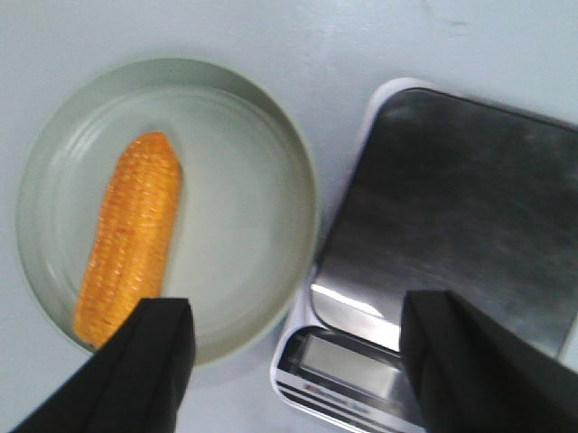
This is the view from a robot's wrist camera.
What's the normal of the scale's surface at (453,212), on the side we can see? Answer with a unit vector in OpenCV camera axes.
x=-0.14, y=0.04, z=-0.99
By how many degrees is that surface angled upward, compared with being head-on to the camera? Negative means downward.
-2
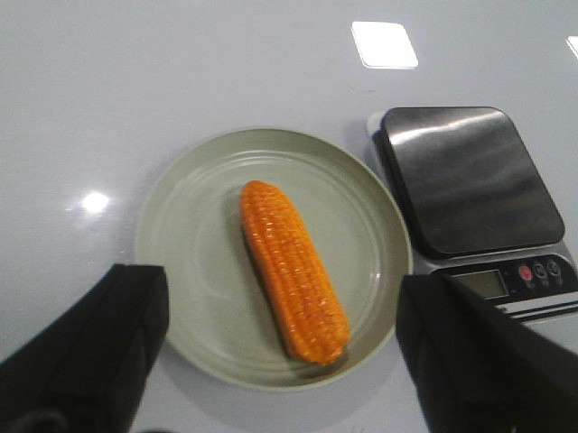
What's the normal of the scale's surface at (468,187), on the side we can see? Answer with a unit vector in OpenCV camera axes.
x=0.24, y=-0.43, z=-0.87
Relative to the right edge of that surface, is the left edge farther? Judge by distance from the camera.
No
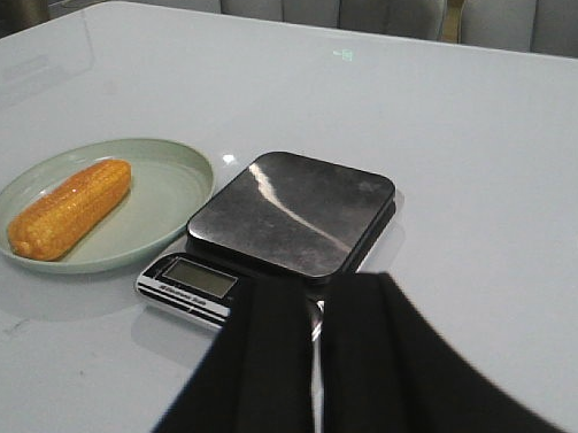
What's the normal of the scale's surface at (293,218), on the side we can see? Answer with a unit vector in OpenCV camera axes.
x=-0.06, y=-0.79, z=-0.61
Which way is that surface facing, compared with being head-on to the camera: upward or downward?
Up
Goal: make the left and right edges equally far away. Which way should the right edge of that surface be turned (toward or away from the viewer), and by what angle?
Turn it away from the viewer by 5 degrees
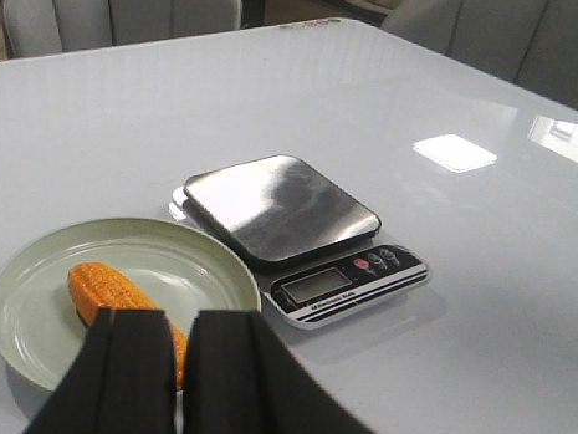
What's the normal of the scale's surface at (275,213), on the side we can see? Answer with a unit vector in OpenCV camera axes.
x=0.16, y=-0.82, z=-0.55
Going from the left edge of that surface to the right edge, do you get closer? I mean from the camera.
No
